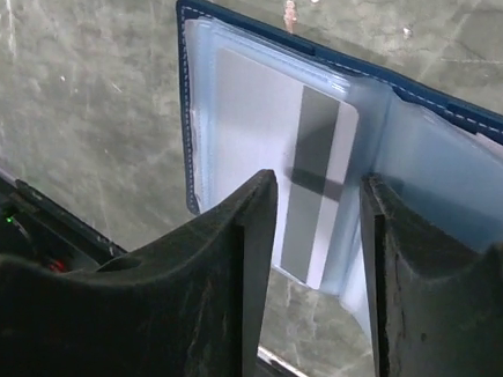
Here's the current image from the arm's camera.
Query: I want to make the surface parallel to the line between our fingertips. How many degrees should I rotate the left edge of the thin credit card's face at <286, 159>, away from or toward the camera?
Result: turn it 33 deg toward the camera
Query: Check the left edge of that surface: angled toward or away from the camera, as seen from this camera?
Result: away
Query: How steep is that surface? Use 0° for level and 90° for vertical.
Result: 2 deg
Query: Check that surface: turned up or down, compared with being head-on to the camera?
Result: down
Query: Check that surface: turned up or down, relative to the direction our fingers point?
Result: up
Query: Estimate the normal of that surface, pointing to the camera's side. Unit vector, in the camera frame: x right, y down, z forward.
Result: (-0.66, 0.48, -0.57)
